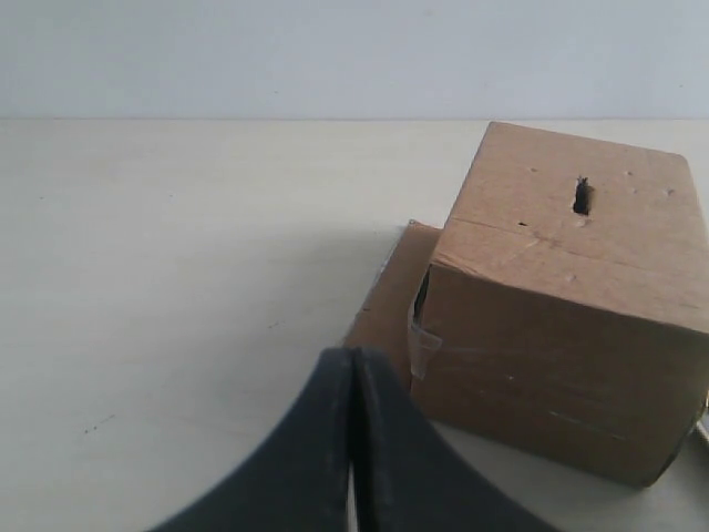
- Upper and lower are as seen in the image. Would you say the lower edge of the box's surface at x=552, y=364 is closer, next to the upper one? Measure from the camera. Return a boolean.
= False
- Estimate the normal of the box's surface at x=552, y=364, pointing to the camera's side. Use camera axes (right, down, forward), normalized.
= (-0.31, 0.59, -0.75)
